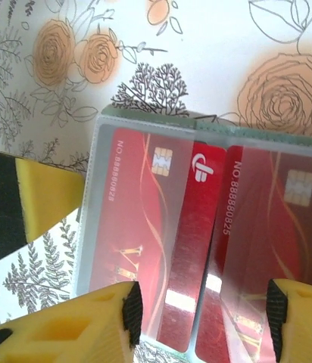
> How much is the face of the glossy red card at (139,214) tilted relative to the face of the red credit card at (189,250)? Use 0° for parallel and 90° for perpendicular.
0°.
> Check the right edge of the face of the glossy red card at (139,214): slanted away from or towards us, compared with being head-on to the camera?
Towards.
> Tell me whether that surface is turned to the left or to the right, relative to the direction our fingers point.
Left.
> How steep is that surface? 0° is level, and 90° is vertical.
4°.
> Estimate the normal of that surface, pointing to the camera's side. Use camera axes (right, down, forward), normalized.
[-0.57, 0.04, -0.82]
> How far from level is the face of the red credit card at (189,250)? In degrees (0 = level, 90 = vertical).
3°.
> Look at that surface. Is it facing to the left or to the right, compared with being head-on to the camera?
Left.
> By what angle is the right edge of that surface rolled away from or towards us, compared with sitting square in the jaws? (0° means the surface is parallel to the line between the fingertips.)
Towards by 26°.
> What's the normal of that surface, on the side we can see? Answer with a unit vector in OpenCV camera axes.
[-0.57, 0.04, -0.82]
